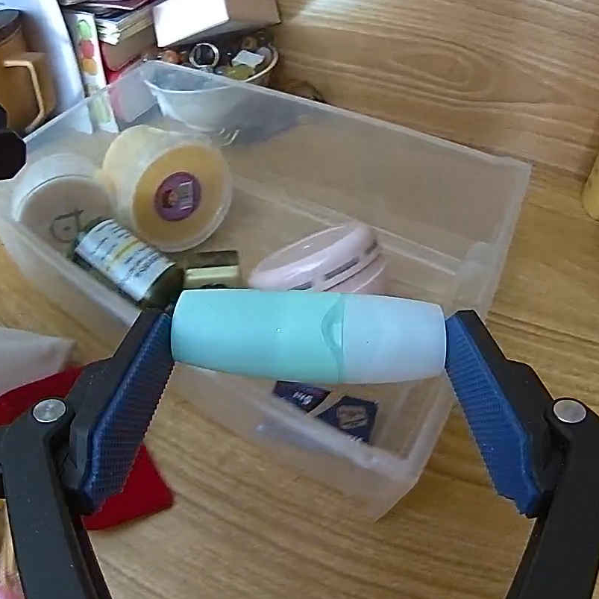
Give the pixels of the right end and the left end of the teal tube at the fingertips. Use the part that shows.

[448, 347] and [171, 322]

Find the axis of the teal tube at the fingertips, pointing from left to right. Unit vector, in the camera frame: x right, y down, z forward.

(0.99, 0.09, -0.04)

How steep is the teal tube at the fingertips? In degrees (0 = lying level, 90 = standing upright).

2°

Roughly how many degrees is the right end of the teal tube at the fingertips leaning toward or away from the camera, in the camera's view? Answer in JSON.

{"direction": "toward", "degrees": 1}

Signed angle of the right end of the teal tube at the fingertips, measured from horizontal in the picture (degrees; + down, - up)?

5

